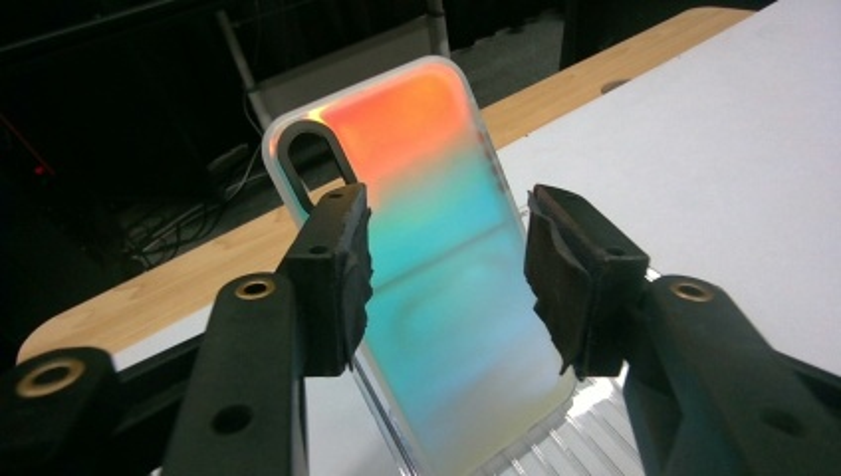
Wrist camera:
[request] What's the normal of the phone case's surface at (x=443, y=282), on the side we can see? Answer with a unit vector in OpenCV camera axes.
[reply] [0.34, 0.12, -0.93]
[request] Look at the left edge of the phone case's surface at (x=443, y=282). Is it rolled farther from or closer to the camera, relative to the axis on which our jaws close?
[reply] Closer.
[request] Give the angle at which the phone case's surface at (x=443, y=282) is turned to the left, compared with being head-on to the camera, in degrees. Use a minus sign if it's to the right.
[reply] -23
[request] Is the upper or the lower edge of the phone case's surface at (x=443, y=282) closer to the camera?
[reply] Upper.
